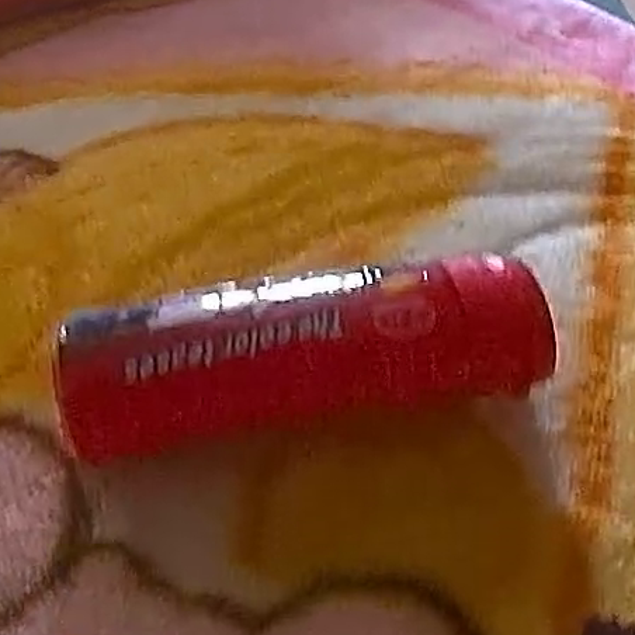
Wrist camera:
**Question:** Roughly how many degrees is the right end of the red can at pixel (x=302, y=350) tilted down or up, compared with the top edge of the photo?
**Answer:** 9 degrees up

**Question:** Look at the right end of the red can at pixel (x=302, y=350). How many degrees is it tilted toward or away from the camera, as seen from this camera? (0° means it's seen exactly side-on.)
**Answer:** 7 degrees away

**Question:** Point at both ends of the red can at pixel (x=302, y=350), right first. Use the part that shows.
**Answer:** (x=552, y=314) and (x=55, y=396)

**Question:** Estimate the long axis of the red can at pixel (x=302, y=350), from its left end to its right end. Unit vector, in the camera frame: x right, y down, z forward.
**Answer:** [0.98, -0.14, 0.14]

